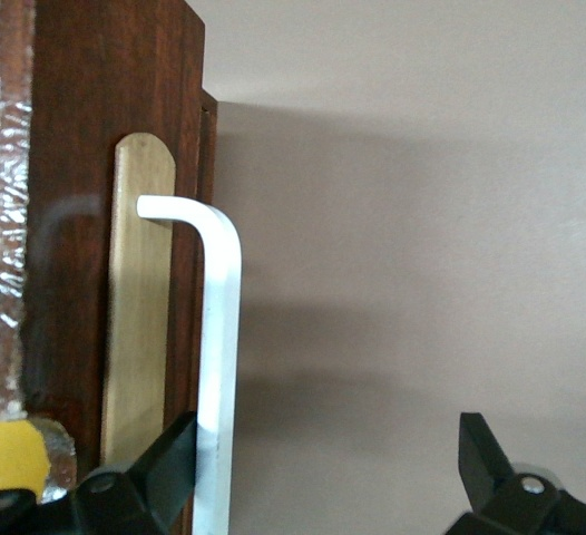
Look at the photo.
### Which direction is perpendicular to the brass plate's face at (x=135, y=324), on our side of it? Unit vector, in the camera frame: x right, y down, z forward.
x=0.92, y=0.02, z=-0.40

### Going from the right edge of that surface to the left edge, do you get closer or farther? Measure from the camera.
Closer.

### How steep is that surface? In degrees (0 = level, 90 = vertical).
85°.

